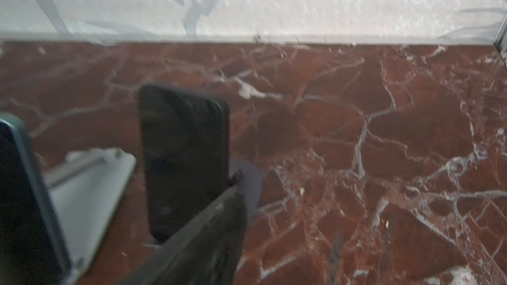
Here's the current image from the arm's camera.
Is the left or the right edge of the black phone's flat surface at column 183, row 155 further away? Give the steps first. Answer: Normal (right, down, forward): (-0.46, 0.52, -0.72)
Result: The left edge.
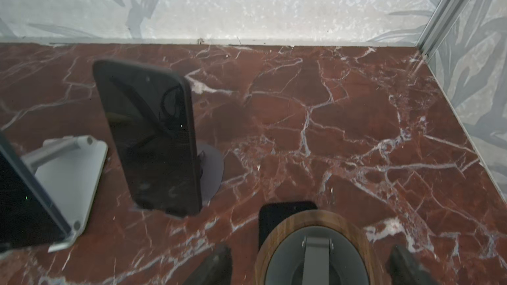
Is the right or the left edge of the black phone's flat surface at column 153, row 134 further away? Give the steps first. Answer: Normal (right, down, forward): (-0.27, 0.55, -0.79)
Result: The left edge.
